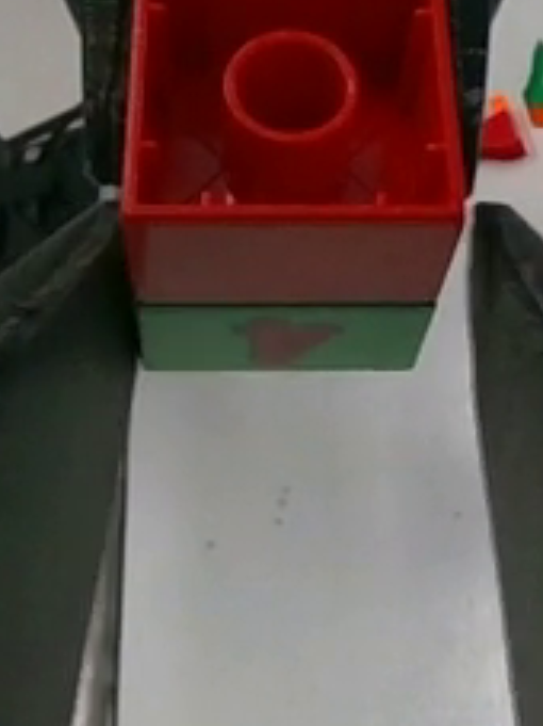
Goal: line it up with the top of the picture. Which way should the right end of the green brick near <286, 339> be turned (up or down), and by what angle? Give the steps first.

Ends: right <433, 340>; left <138, 338>
Result: 0 degrees

